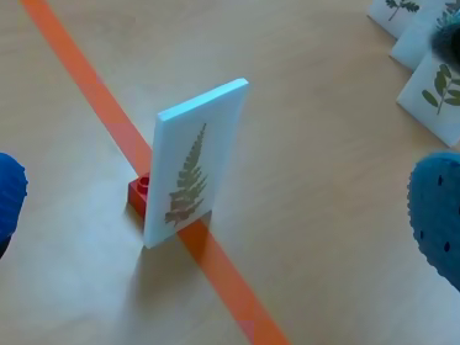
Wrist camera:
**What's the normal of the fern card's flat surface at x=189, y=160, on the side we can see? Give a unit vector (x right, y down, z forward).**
(0.65, 0.64, -0.40)

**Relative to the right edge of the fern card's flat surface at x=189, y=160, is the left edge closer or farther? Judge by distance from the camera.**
Closer

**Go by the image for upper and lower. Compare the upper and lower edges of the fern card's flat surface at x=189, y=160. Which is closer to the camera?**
Upper

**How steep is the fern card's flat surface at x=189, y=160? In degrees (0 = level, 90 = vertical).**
84 deg

